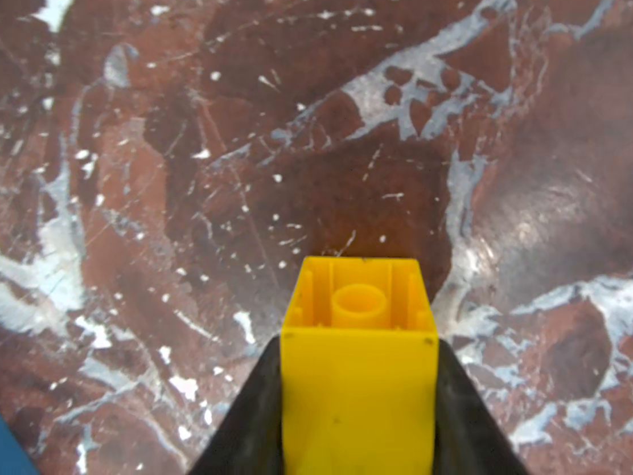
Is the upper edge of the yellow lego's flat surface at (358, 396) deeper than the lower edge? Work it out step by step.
Normal (right, down, forward): [-0.09, 0.27, -0.96]
Result: no
